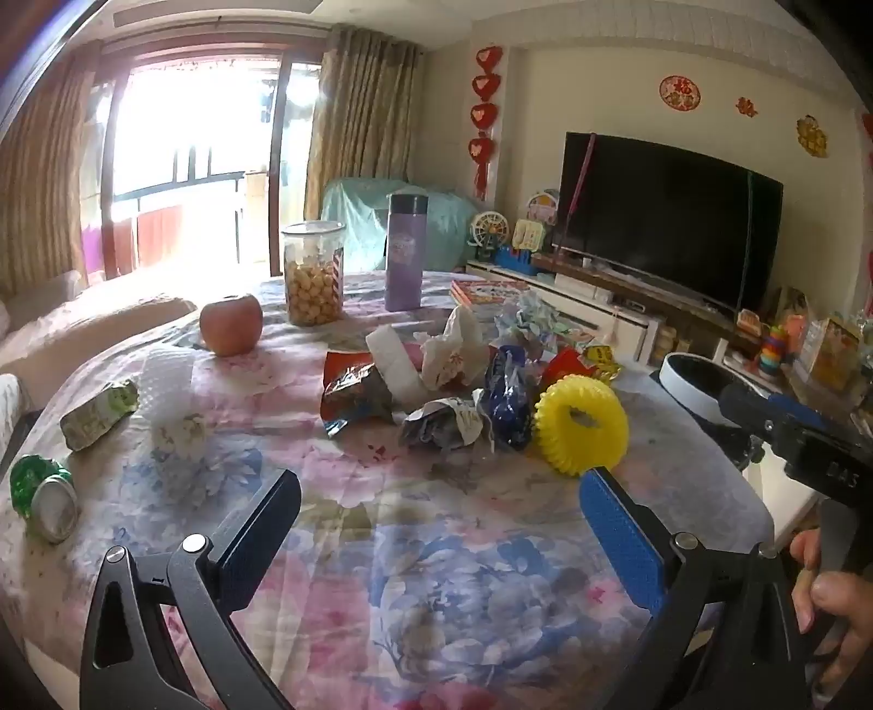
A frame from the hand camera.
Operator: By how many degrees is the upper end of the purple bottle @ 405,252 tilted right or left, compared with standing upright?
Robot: 2 degrees left.
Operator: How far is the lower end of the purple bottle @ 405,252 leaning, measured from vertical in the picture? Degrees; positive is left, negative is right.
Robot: 2
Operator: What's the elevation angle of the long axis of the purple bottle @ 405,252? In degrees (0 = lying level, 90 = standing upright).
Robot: 79 degrees.
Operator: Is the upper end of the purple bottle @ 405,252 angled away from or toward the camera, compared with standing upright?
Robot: Away.
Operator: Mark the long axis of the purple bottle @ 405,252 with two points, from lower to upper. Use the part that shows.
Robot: 404,311 and 408,193
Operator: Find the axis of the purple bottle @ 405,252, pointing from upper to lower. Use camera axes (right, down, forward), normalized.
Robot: x=-0.04, y=0.96, z=0.27
